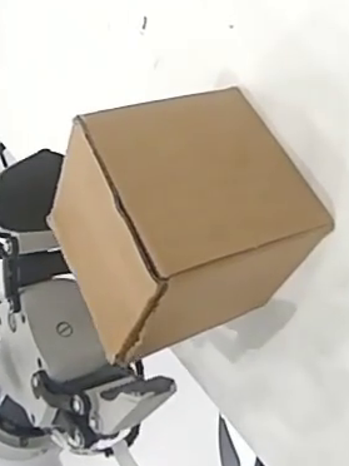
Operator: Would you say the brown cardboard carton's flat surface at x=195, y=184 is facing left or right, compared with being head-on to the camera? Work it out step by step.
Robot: Normal (right, down, forward): x=0.32, y=-0.49, z=-0.81
Result: Right
